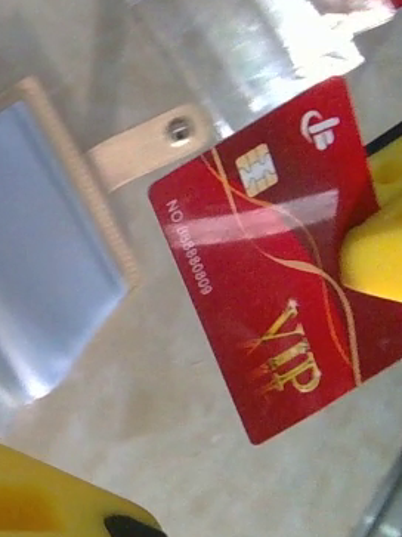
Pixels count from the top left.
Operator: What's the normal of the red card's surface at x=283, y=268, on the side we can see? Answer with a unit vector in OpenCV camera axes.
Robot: [0.53, 0.30, -0.79]
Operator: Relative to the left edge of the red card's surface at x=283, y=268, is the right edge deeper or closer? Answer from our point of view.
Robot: Deeper
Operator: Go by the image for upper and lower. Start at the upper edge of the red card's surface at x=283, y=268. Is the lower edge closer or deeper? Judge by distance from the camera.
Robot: Deeper
